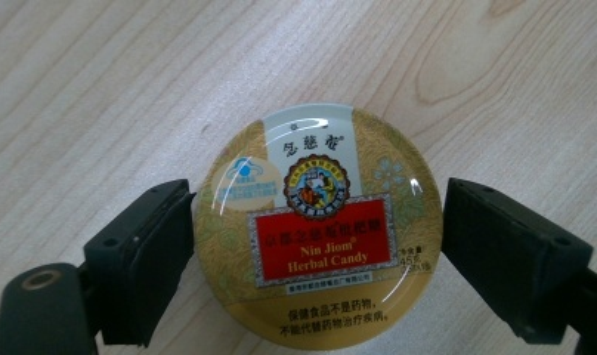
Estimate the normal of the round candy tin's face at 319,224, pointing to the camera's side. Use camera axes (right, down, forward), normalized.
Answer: x=0.11, y=0.02, z=-0.99
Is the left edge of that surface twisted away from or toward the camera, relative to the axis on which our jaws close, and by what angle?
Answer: toward by 4 deg
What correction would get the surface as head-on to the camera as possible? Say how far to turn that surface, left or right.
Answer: turn it left by 10 deg
